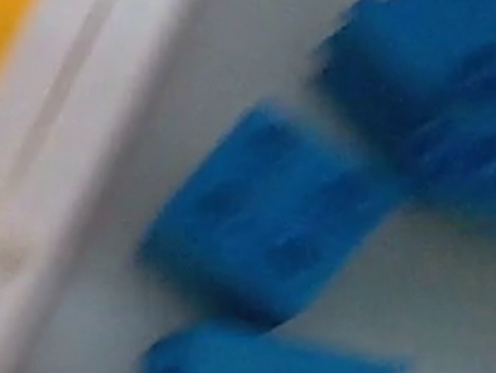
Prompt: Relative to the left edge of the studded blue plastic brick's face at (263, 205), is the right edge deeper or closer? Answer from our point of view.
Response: deeper

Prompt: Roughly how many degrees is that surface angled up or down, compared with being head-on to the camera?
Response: 16° up

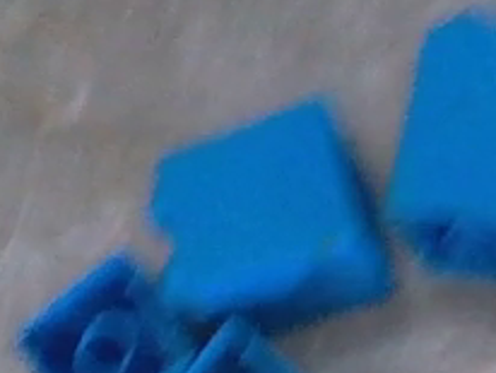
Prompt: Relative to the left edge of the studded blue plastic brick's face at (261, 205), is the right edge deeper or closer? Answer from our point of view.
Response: closer

